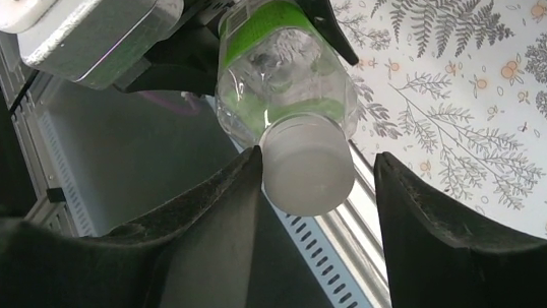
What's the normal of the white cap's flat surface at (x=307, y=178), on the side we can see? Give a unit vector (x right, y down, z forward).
[0.00, 0.48, -0.88]
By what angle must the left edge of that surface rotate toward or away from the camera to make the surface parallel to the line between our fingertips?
turn it 6 degrees away from the camera
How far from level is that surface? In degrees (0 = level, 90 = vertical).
45 degrees
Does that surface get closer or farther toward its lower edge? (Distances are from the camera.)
farther
